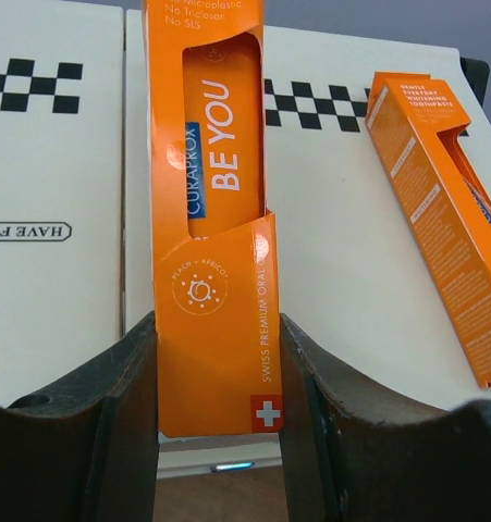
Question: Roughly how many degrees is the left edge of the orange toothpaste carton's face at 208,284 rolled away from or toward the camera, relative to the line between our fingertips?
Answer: 4 deg toward.

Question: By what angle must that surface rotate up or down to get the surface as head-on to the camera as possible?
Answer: Turn it 4 deg down.

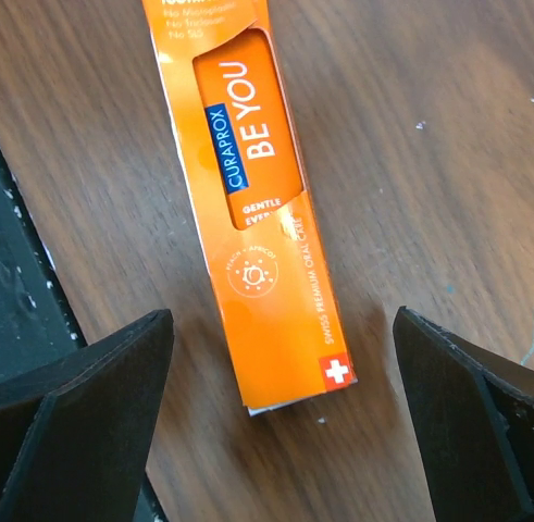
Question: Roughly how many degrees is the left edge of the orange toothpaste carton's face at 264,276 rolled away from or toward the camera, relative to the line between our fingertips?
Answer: 2 deg away.

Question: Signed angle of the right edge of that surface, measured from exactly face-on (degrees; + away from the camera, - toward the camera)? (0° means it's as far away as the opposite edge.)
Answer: -5

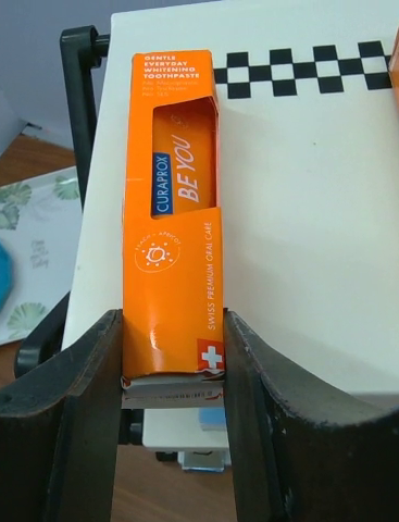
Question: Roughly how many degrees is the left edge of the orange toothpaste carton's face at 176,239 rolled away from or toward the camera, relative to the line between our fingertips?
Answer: 4 deg away.

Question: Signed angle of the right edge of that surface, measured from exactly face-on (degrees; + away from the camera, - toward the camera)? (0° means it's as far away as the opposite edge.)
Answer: -4

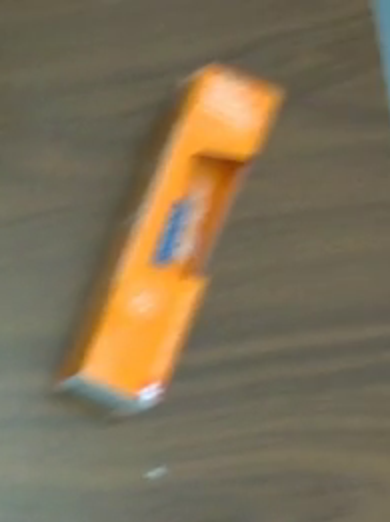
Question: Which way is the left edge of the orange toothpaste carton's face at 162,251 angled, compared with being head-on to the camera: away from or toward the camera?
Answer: Toward.

